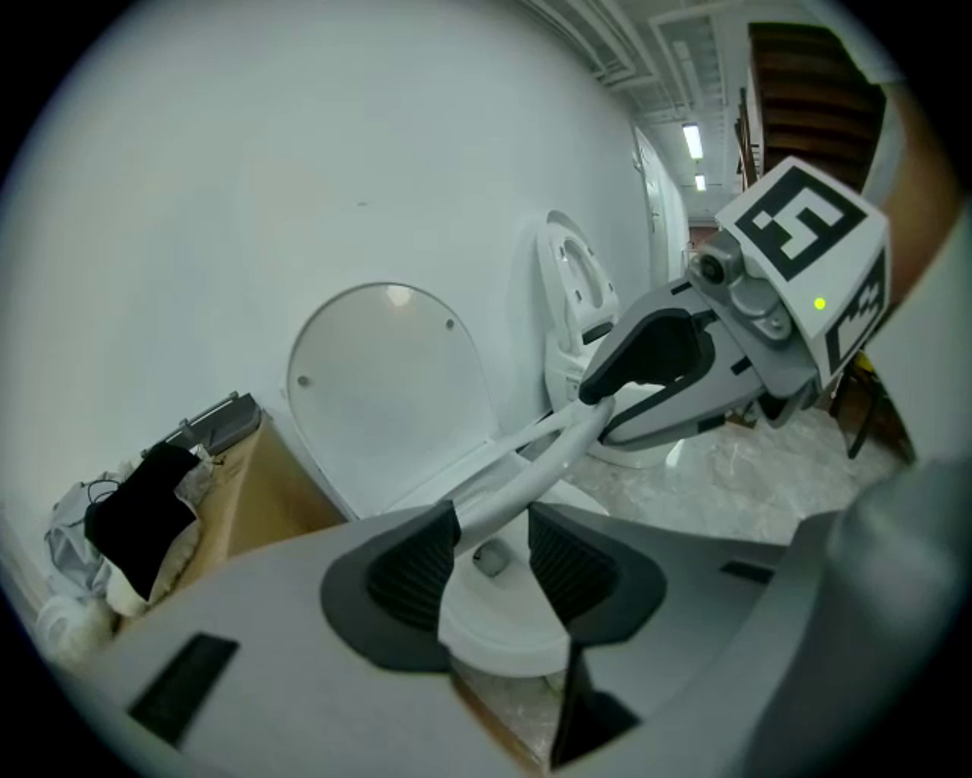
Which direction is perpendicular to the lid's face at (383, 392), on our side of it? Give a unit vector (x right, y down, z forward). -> (0.63, 0.15, -0.76)
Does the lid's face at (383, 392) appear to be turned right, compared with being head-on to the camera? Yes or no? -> Yes.
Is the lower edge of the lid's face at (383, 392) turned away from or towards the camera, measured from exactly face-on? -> Away.
